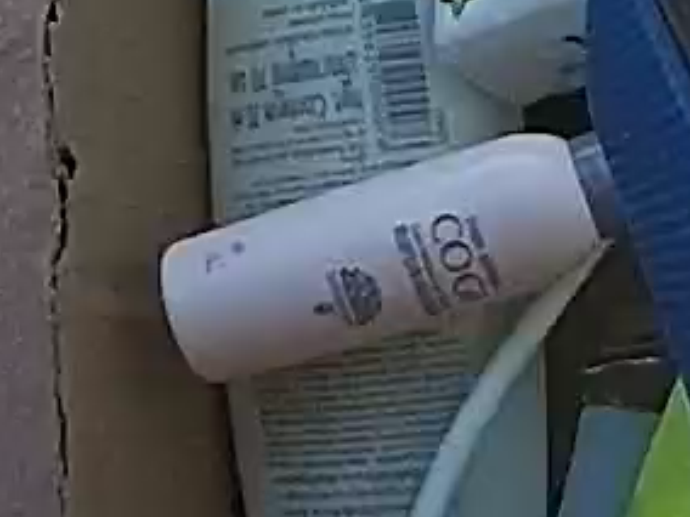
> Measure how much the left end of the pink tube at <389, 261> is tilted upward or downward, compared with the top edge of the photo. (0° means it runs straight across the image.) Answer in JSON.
{"direction": "down", "degrees": 18}
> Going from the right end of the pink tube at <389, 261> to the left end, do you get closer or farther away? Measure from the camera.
Farther away
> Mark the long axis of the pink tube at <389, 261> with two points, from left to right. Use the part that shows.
<167, 325> and <606, 186>
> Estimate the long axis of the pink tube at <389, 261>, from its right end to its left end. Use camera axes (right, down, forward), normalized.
(-0.94, 0.30, 0.17)
